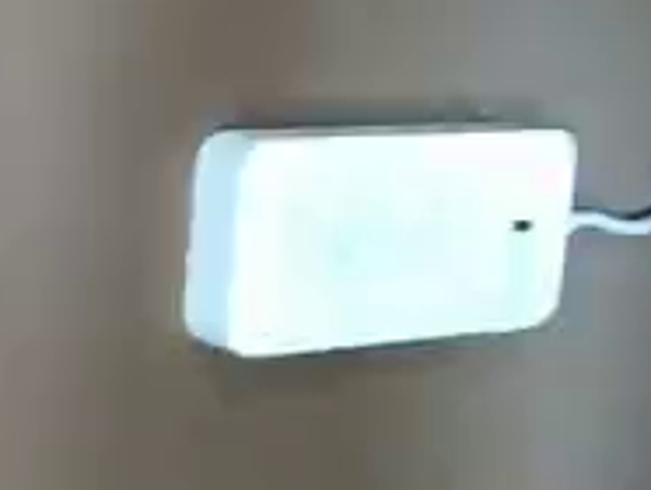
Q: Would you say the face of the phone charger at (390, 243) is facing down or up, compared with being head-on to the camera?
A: Down
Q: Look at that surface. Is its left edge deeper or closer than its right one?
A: Closer
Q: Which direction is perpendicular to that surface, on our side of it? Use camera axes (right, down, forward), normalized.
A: (0.71, 0.18, -0.68)
